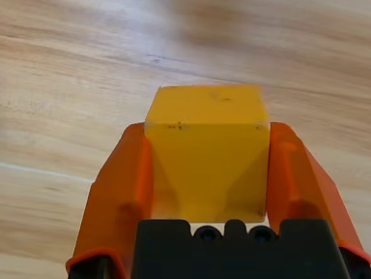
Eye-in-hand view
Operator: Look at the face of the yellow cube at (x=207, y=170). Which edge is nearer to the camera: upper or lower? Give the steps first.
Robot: Normal (right, down, forward): [-0.06, 0.47, -0.88]
Result: Upper
